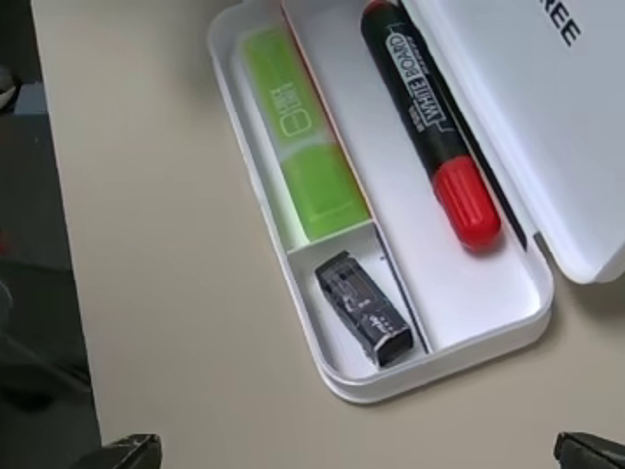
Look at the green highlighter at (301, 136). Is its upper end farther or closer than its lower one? Farther.
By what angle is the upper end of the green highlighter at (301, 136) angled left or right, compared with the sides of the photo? Left by 22°.
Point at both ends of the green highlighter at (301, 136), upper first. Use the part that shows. (258, 32) and (340, 231)
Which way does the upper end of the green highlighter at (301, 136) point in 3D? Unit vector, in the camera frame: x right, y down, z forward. (-0.31, -0.76, 0.57)
